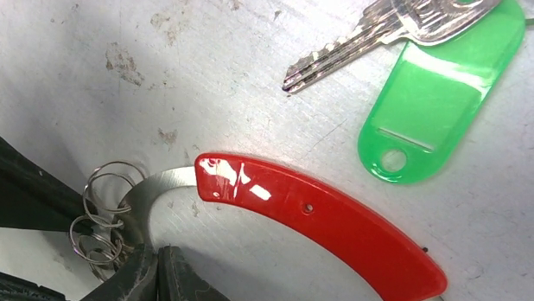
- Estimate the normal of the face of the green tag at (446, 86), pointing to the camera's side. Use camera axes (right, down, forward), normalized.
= (-0.34, -0.01, -0.94)
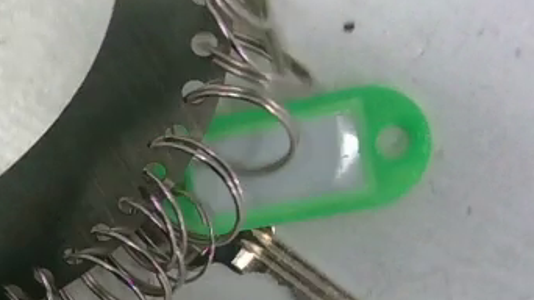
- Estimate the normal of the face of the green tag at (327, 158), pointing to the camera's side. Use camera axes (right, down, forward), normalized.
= (0.06, 0.20, -0.98)
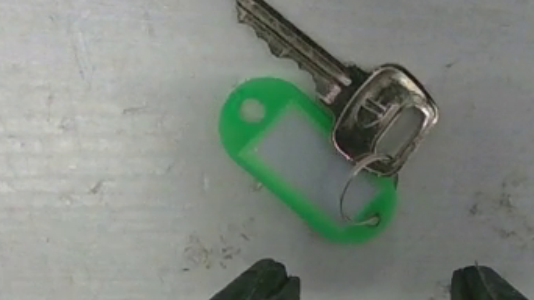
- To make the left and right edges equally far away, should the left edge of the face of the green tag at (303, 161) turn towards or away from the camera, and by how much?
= turn it away from the camera by 3 degrees
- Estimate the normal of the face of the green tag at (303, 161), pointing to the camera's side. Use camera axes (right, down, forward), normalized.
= (0.00, 0.31, -0.95)
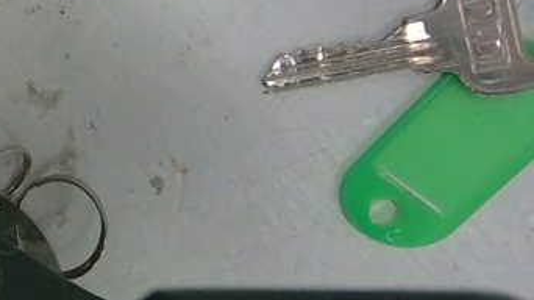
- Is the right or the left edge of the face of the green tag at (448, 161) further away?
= the right edge
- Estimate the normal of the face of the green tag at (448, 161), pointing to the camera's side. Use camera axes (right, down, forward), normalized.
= (0.19, 0.23, -0.95)
